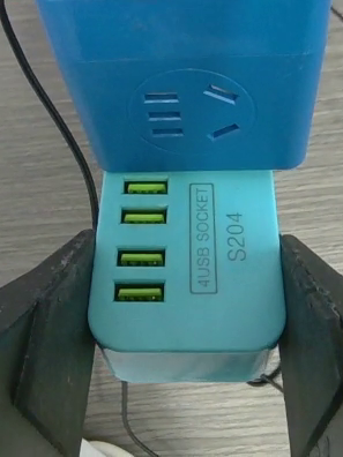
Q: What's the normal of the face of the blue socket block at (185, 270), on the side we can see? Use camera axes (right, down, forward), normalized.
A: [-0.06, -0.45, -0.89]
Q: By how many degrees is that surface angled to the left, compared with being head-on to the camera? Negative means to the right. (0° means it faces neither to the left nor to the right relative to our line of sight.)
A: 2
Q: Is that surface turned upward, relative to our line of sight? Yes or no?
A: Yes.
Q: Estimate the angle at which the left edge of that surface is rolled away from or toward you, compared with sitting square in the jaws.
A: Away by 1°.
